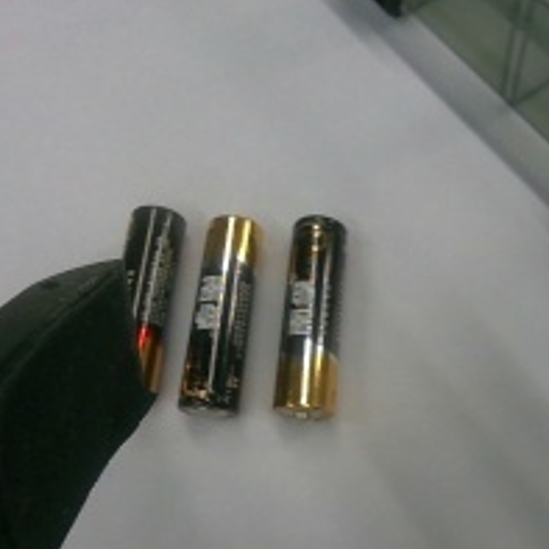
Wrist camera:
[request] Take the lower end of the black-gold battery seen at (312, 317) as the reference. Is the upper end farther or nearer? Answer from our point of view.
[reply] farther
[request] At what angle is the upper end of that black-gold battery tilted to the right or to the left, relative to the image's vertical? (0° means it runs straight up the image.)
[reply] 5° to the right
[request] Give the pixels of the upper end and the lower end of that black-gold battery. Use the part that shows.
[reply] (320, 216) and (304, 418)
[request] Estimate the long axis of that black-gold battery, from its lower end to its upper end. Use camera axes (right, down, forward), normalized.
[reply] x=0.10, y=-0.92, z=0.39
